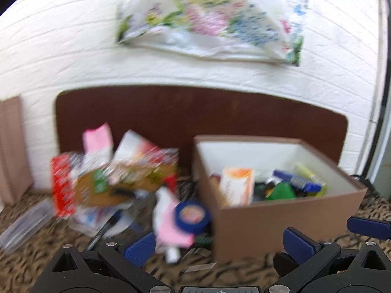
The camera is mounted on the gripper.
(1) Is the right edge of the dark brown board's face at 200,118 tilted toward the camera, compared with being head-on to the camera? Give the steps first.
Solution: Normal (right, down, forward): [0.13, 0.26, -0.96]
Result: no
